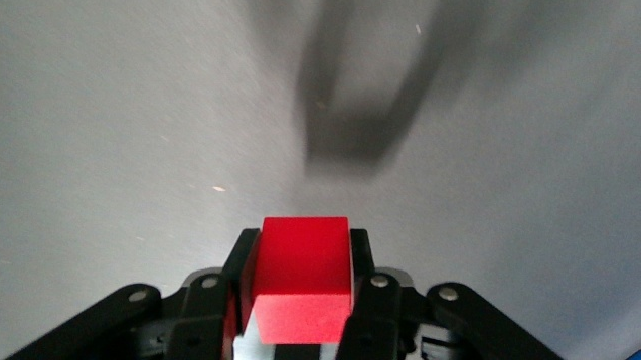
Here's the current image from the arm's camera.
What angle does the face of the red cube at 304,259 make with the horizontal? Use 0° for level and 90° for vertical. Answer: 90°
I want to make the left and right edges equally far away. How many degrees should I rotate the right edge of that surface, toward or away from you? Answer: Turn it 3° away from me
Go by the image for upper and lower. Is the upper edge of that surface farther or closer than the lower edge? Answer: Farther
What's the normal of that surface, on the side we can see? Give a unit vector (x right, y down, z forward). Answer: [-0.01, -0.70, -0.71]
